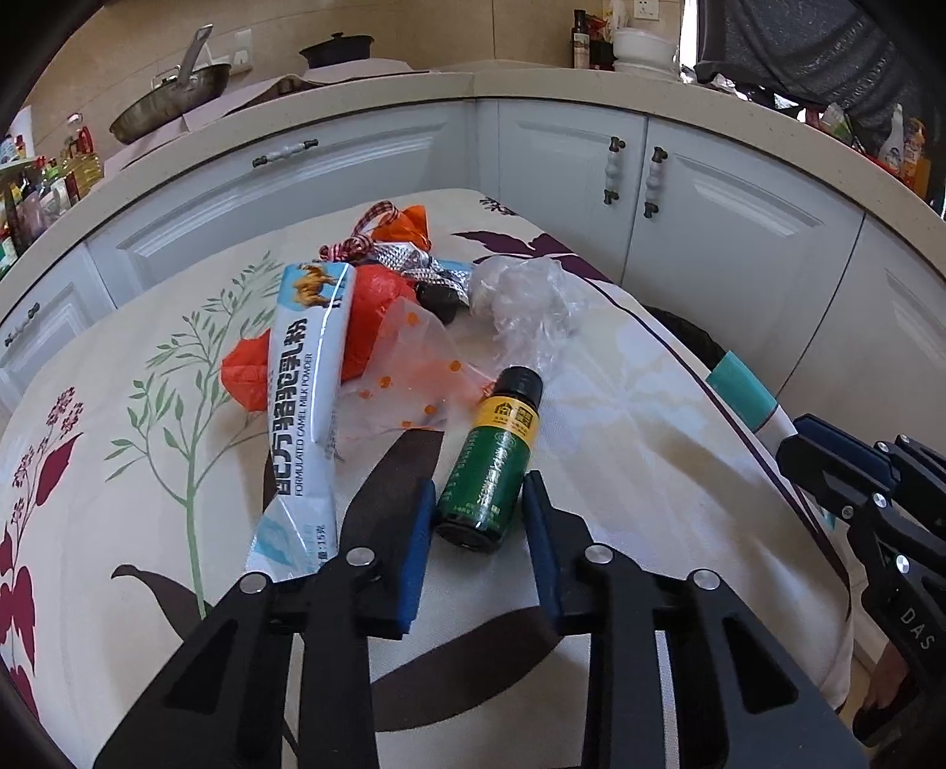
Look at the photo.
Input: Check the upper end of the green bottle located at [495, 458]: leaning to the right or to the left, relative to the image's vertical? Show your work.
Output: Ends: upper [525, 367]; lower [463, 547]
Result: To the right.
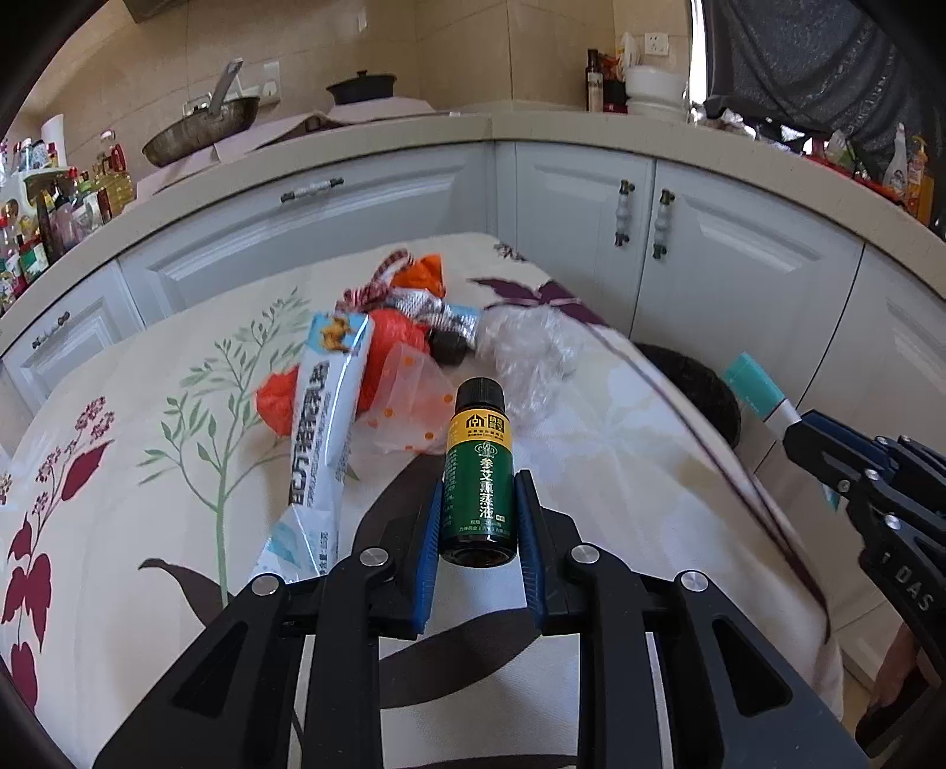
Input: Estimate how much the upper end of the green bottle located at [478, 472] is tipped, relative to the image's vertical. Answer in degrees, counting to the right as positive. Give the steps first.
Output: Ends: upper [480, 377]; lower [477, 567]
Result: 1
